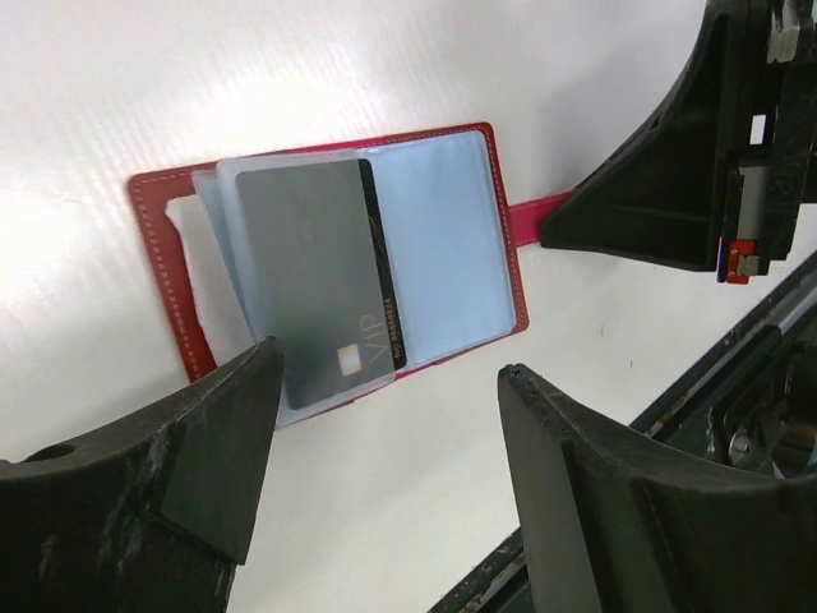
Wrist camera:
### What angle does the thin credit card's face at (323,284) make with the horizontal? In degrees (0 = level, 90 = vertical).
5°

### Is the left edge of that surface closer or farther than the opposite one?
closer

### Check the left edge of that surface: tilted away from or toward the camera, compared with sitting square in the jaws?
toward the camera

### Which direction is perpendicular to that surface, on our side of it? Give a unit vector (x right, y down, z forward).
(0.54, 0.02, -0.84)

